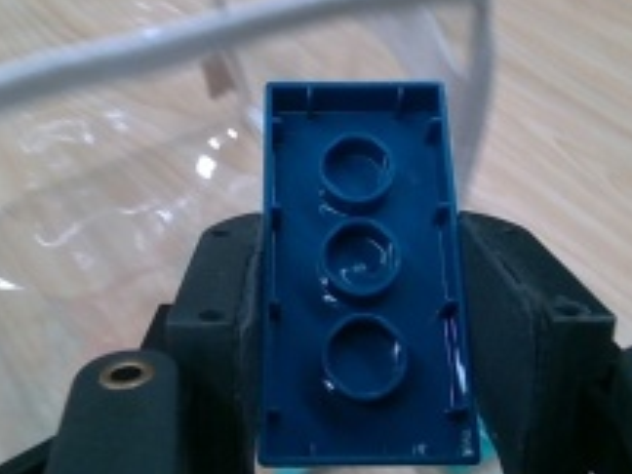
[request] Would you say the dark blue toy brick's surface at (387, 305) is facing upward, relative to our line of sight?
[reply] Yes.
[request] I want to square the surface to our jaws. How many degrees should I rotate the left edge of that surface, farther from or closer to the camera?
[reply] Turn it farther from the camera by 1 degree.
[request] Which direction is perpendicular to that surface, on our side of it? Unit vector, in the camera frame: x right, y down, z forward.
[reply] [0.04, -0.42, -0.91]
